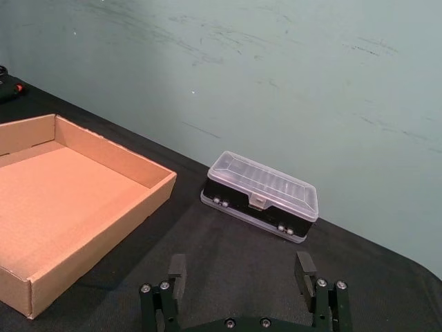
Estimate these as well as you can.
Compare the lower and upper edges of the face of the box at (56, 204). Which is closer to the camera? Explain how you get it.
Normal (right, down, forward): (0.31, -0.85, -0.44)
Result: Lower.
